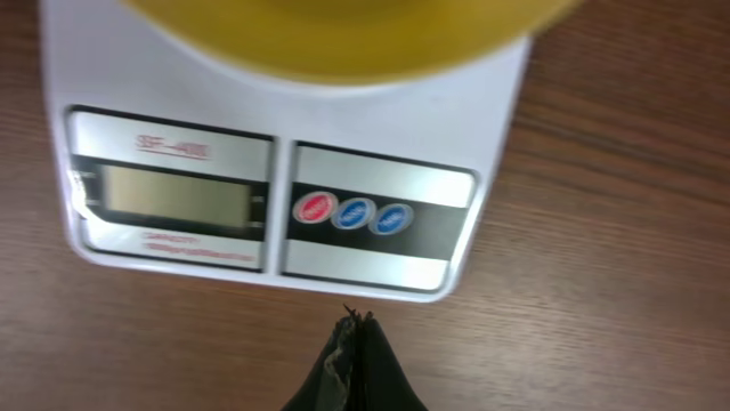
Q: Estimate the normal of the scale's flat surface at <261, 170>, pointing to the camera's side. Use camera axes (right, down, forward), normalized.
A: (0.06, 0.39, -0.92)
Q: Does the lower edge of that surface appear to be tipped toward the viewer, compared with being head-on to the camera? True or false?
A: false
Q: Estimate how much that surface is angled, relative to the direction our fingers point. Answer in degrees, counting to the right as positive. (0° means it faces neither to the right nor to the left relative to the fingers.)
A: 4
